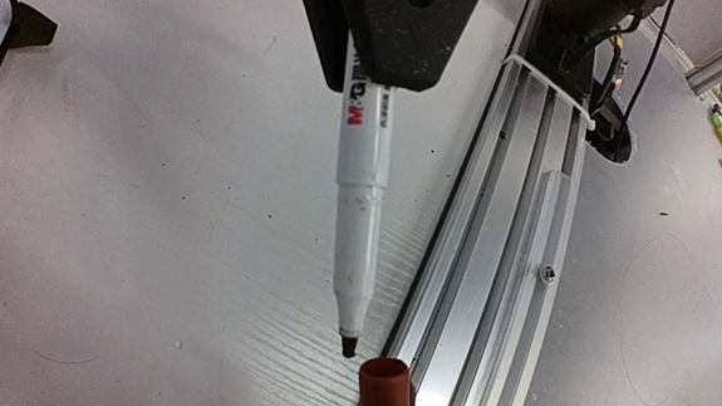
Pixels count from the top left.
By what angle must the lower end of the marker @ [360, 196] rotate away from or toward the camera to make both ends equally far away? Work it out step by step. Ends: lower [350, 357]; upper [373, 36]
Axis, upper to lower (right, down, forward): (-0.07, 0.99, 0.07)
Result: Turn it toward the camera by 4°.
